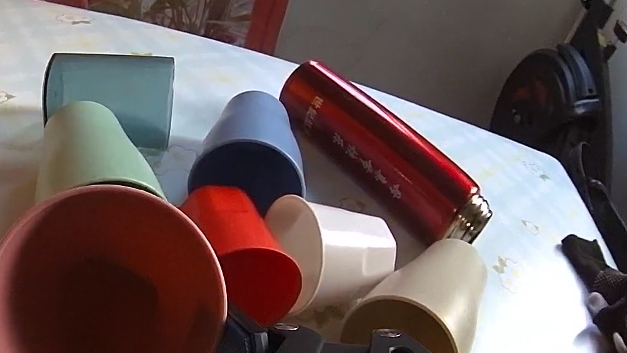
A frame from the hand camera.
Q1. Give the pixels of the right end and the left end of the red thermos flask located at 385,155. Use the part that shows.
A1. 477,236 and 287,80

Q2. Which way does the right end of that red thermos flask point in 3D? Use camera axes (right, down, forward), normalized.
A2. [0.70, 0.59, -0.41]

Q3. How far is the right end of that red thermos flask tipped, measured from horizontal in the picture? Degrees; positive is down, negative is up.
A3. 39

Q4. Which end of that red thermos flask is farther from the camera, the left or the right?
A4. Left.

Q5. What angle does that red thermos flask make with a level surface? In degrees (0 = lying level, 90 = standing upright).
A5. 0°.

